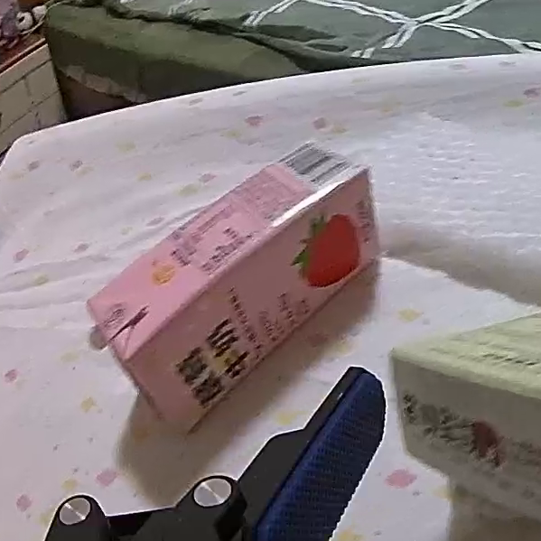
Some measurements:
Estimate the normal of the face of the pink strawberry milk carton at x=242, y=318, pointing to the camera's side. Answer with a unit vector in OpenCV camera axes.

x=0.57, y=0.41, z=-0.72

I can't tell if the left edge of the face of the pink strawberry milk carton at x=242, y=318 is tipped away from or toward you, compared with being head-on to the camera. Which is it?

Toward

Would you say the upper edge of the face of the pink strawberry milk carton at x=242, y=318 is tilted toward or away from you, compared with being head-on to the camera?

Toward

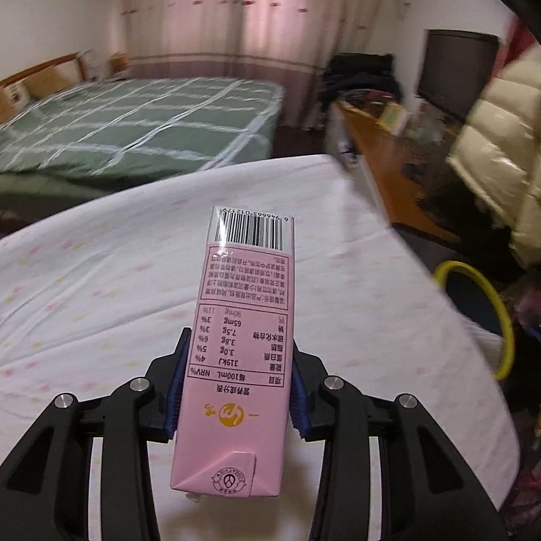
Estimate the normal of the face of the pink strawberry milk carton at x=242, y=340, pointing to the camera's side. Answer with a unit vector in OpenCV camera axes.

x=0.24, y=-0.47, z=-0.85

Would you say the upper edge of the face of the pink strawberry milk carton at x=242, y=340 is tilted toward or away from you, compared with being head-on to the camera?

Away

